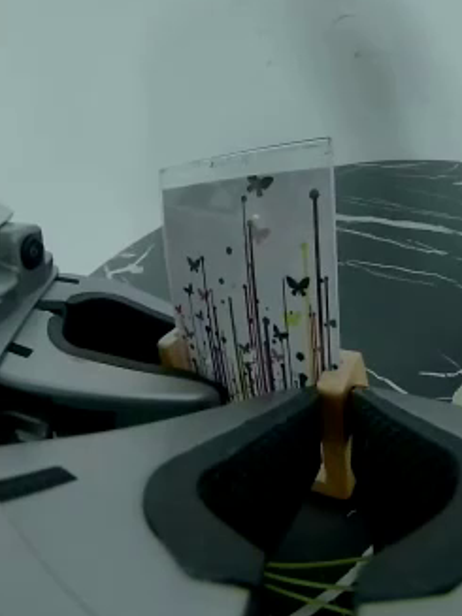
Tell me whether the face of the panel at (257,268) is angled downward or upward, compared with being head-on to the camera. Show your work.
Normal (right, down, forward): (-0.66, 0.28, -0.70)
Result: Down.
